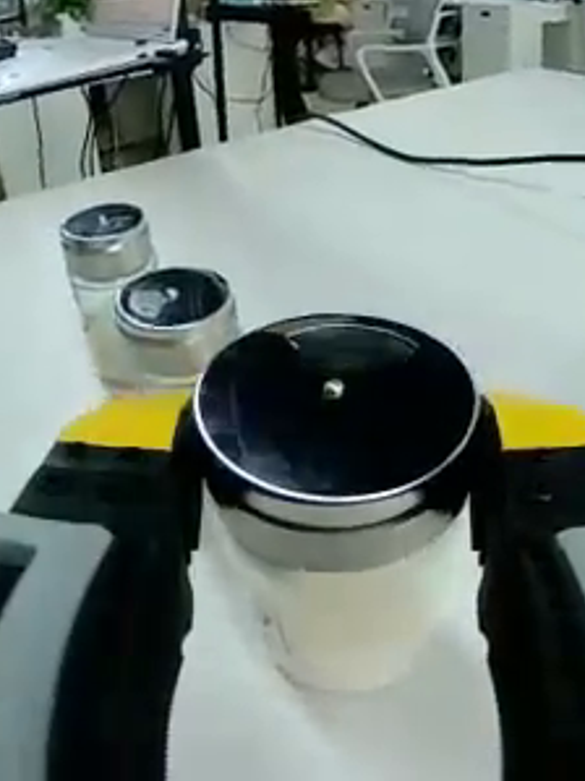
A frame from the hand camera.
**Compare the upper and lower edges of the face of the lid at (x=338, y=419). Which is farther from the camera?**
Upper.

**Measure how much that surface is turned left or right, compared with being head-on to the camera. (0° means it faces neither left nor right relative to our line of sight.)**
Left by 4 degrees.

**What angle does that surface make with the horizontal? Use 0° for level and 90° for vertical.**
3 degrees.

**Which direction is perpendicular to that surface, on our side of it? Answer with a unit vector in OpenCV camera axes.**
[-0.10, -0.70, -0.71]

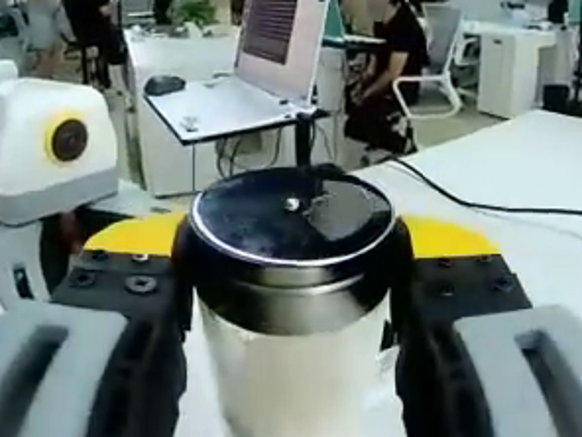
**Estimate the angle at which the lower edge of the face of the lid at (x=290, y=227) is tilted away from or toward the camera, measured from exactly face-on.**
Toward by 53 degrees.

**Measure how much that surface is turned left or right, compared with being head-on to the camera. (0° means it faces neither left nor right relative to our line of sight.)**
Left by 2 degrees.

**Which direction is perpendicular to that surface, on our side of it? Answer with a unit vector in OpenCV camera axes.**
[-0.02, -0.81, -0.58]

